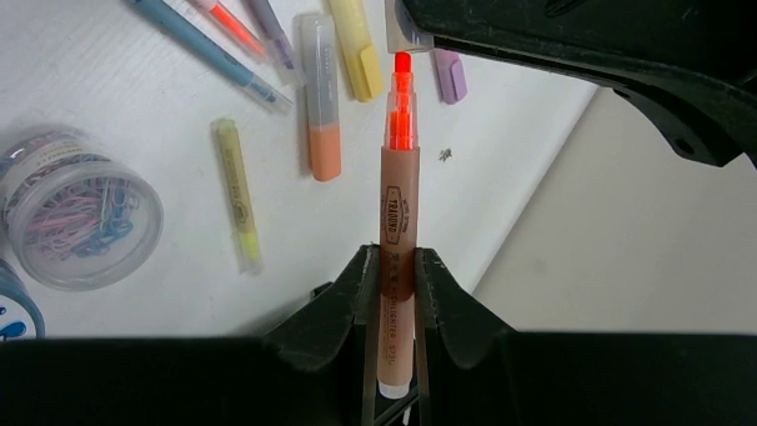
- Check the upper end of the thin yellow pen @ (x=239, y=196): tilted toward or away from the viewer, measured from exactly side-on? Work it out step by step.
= Ends: upper (x=225, y=118); lower (x=254, y=273)
Axis, lower to upper (right, down, forward): x=0.00, y=-0.81, z=-0.59
Result: Toward.
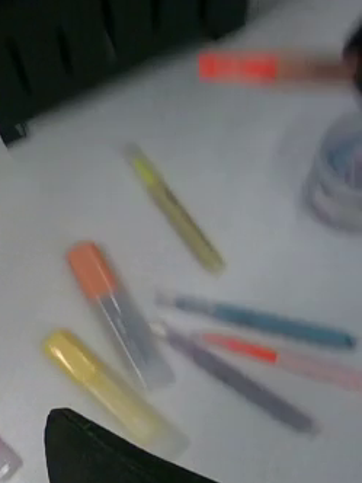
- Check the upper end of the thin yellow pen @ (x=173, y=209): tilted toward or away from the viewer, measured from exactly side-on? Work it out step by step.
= Ends: upper (x=127, y=146); lower (x=218, y=273)
Axis, lower to upper (right, down, forward): x=-0.53, y=-0.79, z=0.32
Result: Away.
